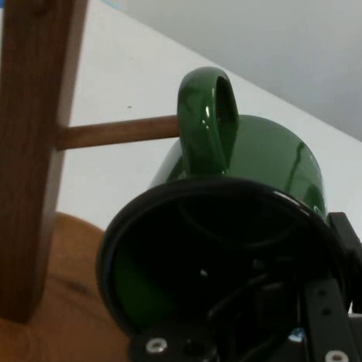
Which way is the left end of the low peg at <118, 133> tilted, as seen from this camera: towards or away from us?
away from us

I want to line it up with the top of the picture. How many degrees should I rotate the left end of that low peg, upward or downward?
turn it upward by 7 degrees

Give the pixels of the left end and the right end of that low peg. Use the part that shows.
<54, 140> and <178, 126>

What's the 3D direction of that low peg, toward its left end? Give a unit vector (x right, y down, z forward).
x=-0.96, y=0.11, z=0.26

